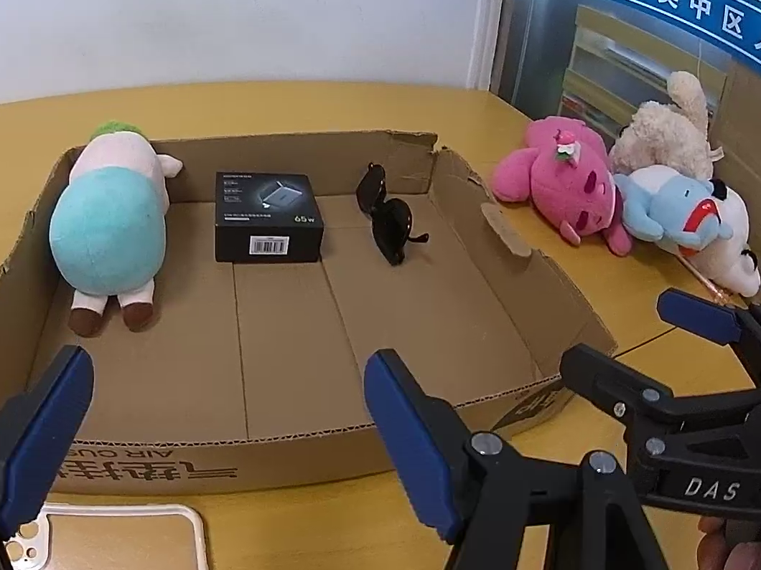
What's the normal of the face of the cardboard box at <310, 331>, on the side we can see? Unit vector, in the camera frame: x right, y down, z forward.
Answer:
x=0.21, y=-0.72, z=-0.66
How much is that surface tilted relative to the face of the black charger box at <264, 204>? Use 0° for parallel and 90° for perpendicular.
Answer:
2°
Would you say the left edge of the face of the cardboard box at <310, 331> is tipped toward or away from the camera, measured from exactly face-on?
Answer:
toward
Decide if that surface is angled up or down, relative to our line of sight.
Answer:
up
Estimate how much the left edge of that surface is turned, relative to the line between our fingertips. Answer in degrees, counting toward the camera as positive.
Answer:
-1
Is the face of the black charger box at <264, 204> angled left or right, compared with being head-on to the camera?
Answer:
right
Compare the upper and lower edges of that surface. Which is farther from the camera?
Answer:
upper
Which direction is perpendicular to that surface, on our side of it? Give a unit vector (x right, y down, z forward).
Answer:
x=0.25, y=-0.72, z=-0.65
